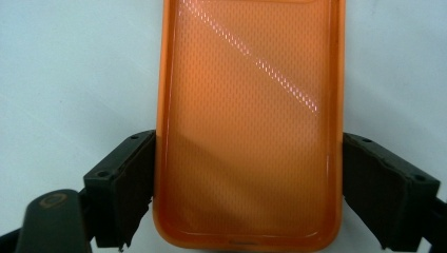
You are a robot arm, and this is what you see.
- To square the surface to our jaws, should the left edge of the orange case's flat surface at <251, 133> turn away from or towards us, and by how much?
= turn it 2° towards us
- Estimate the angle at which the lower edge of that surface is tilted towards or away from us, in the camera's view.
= 0°
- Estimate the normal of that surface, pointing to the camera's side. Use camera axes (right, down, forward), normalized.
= x=-0.03, y=-0.03, z=-1.00
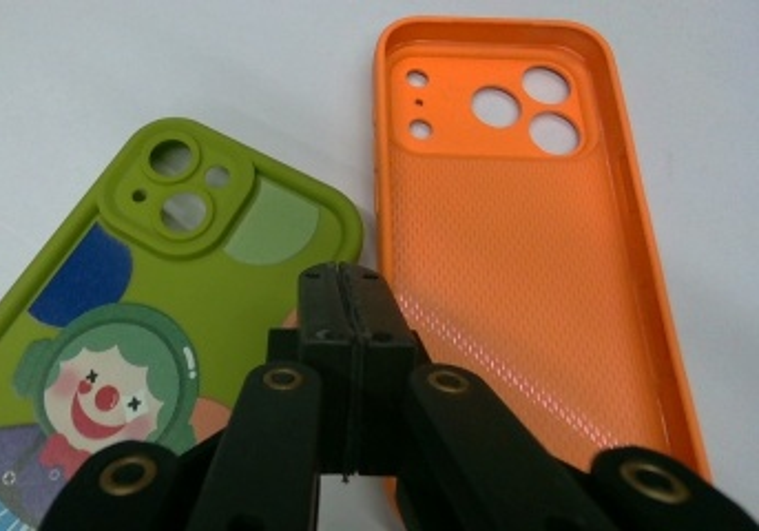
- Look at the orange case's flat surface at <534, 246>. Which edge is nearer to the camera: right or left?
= left
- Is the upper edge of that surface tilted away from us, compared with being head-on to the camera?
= yes
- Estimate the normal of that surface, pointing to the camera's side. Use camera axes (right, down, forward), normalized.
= x=0.15, y=-0.34, z=-0.93
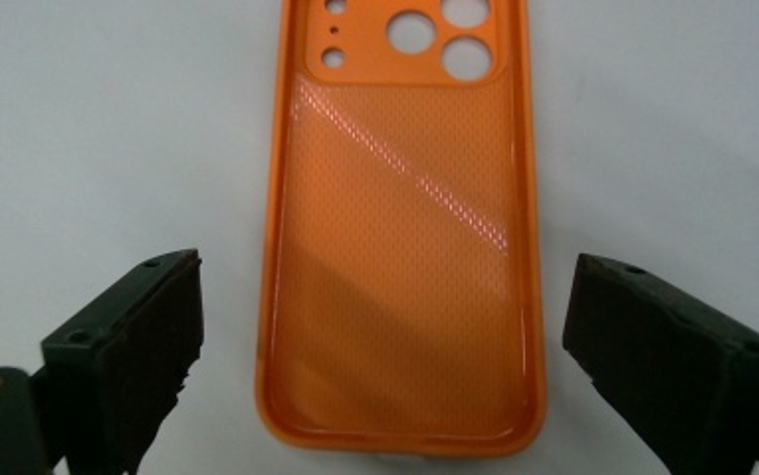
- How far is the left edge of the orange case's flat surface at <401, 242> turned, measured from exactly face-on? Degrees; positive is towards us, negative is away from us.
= 4
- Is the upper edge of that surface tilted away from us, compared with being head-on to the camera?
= yes
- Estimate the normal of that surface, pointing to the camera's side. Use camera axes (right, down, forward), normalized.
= x=0.02, y=-0.21, z=-0.98
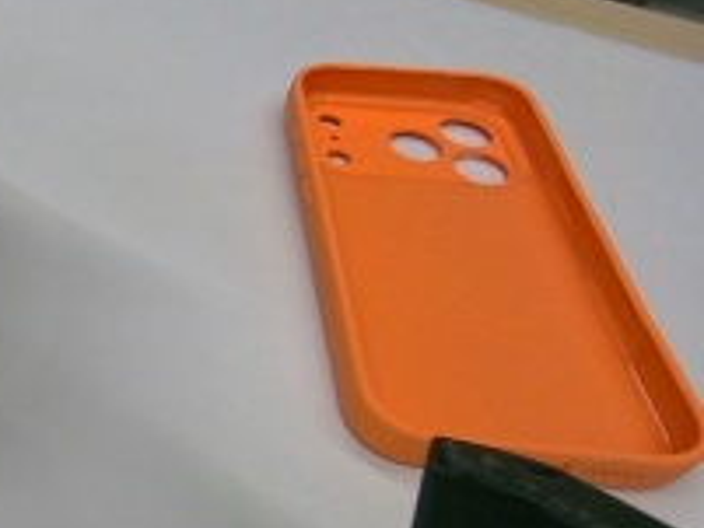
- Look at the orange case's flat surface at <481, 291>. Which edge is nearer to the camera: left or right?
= left
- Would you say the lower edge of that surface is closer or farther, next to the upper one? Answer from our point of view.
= closer
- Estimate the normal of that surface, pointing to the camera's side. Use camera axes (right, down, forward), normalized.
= x=0.32, y=-0.73, z=-0.61
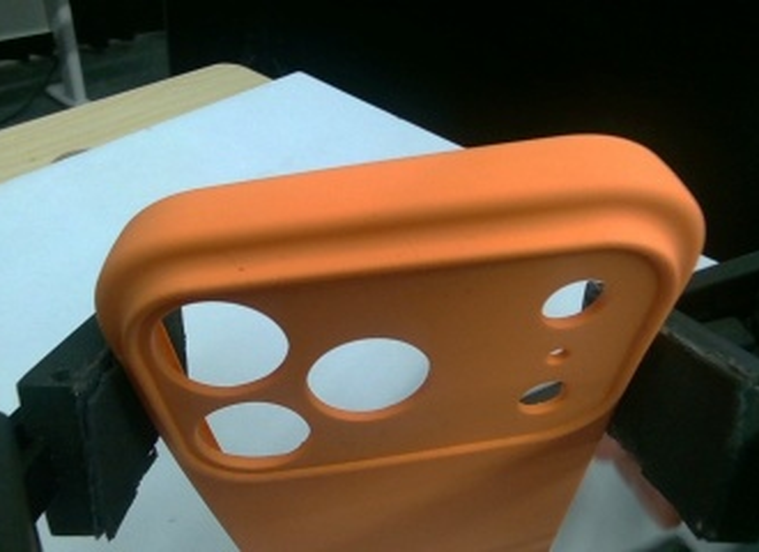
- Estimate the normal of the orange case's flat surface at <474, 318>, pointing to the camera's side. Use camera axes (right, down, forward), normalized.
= x=0.13, y=0.63, z=-0.77
